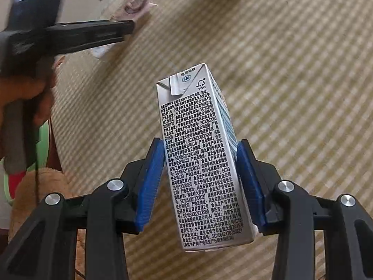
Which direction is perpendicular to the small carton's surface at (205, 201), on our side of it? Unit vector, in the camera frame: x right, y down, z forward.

[-0.45, -0.29, -0.84]

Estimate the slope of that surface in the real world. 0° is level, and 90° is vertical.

8 deg.

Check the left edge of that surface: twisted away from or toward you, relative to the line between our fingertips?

Away.

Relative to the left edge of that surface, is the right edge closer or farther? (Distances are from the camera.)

Closer.

